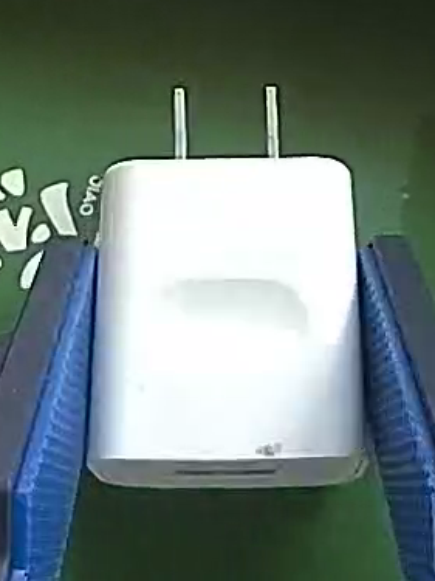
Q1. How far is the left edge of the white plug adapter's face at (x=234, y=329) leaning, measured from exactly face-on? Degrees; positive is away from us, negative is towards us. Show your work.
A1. Normal (right, down, forward): x=-0.03, y=-0.34, z=-0.94
Result: 1

